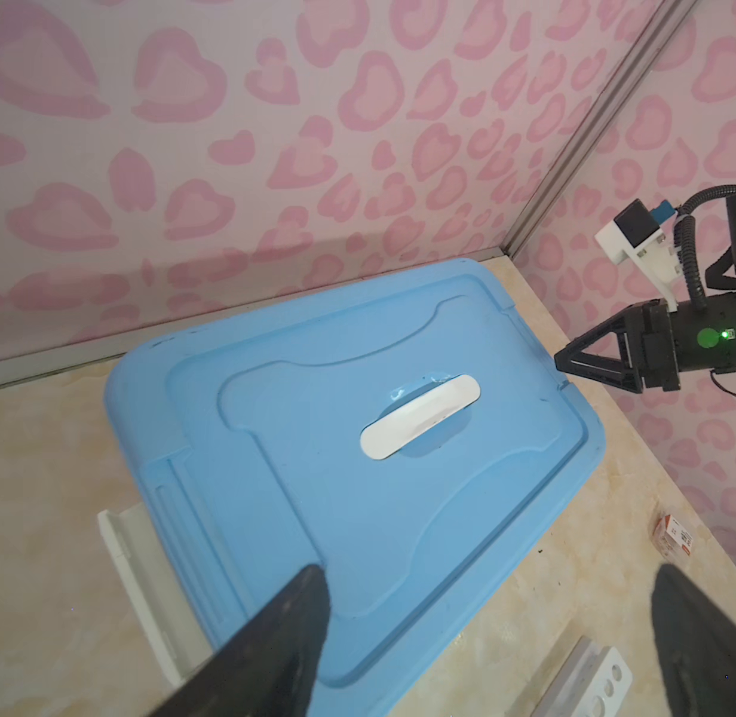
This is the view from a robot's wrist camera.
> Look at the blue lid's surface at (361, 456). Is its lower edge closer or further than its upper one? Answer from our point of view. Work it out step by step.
Normal (right, down, forward): x=0.27, y=-0.52, z=-0.81
Result: closer
